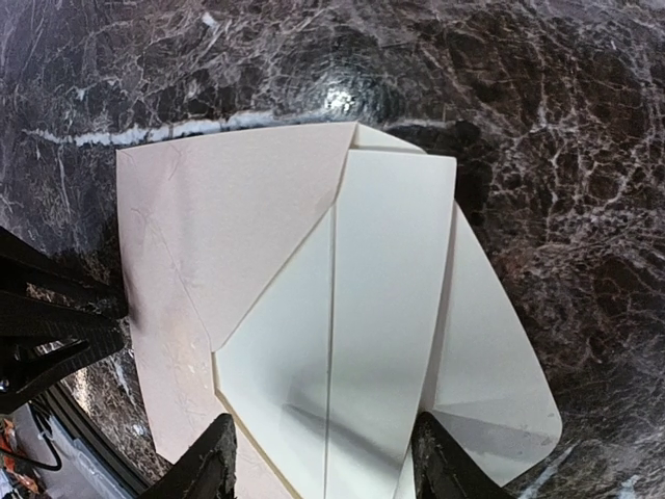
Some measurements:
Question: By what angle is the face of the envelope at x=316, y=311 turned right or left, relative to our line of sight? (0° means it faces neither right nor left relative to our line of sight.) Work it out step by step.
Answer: Normal (right, down, forward): [-0.42, 0.15, -0.90]
Result: 29° left

